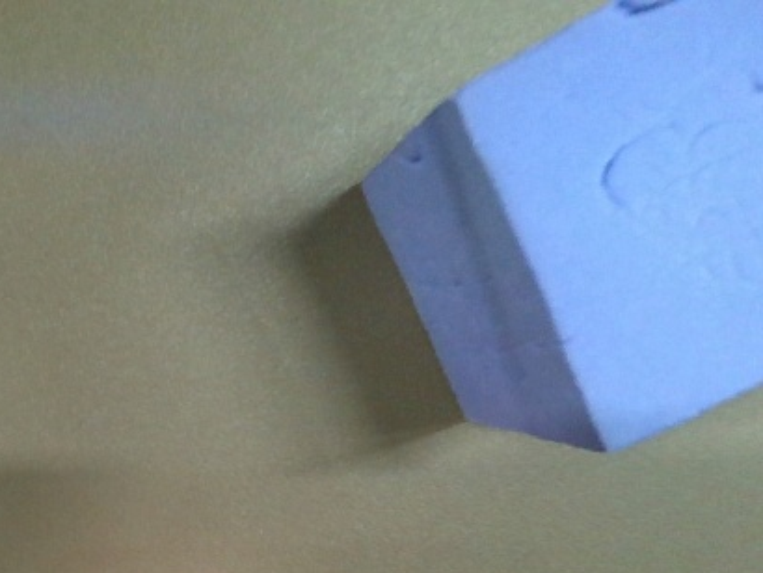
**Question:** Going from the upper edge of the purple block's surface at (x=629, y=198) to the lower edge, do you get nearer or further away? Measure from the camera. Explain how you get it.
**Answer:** Normal (right, down, forward): x=0.22, y=-0.10, z=-0.97
Result: nearer

